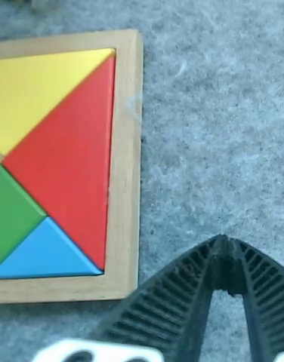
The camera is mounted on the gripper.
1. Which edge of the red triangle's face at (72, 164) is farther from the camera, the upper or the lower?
Upper
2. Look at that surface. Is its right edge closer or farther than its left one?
Closer
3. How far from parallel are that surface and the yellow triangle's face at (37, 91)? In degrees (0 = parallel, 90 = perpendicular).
1 degree
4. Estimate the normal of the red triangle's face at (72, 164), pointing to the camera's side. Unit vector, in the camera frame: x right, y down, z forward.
x=-0.34, y=-0.23, z=-0.91
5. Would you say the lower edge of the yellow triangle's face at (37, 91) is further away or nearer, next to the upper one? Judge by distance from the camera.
Nearer
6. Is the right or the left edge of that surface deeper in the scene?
Left
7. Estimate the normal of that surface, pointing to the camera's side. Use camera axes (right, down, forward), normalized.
x=-0.35, y=-0.24, z=-0.91
